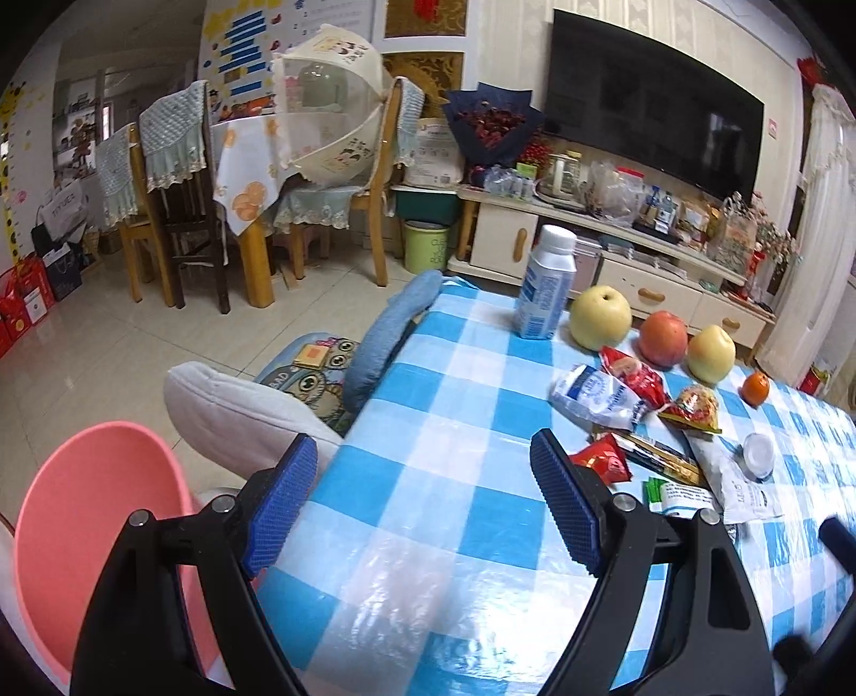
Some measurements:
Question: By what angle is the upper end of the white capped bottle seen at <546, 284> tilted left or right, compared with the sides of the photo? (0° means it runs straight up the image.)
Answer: right by 17°

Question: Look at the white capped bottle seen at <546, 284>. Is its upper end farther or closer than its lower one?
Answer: closer

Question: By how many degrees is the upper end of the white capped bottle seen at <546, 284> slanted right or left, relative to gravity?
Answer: right by 2°

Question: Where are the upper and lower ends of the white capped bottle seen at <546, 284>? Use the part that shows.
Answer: <562, 227> and <528, 340>

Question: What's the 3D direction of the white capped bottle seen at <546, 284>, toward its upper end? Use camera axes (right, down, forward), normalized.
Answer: x=0.12, y=-0.81, z=-0.57

